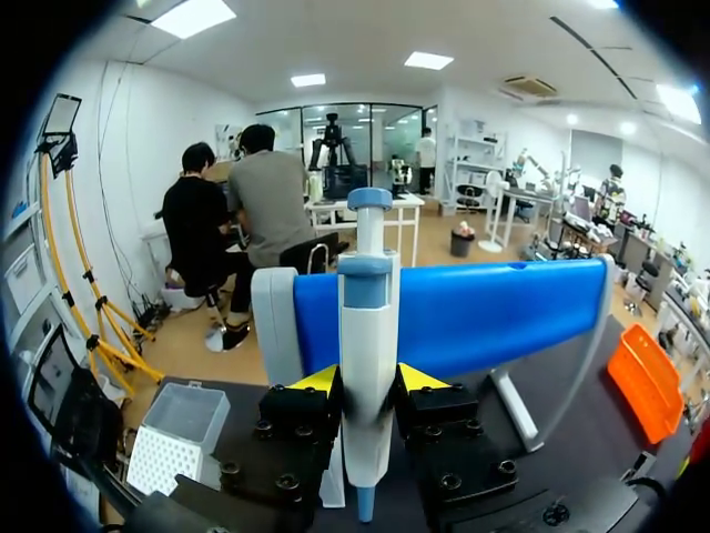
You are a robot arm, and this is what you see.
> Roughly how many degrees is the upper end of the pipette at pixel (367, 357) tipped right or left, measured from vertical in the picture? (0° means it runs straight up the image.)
right by 1°
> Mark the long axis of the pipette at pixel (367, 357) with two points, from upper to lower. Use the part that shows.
(370, 188) and (363, 521)
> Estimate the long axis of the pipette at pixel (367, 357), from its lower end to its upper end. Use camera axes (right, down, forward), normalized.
(0.01, -1.00, -0.03)
